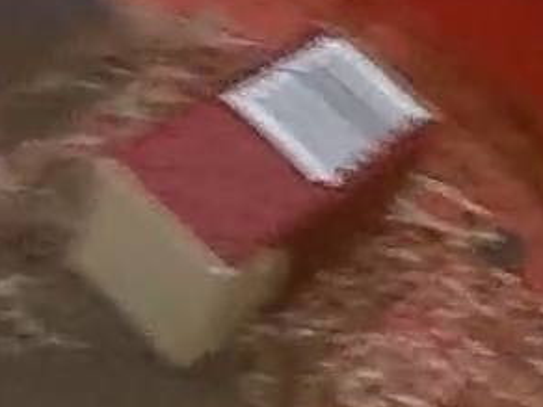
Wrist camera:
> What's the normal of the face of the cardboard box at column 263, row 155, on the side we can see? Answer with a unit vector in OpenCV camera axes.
(0.34, -0.59, -0.73)
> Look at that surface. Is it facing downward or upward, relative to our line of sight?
Up
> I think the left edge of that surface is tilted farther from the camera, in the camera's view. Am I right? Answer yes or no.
No
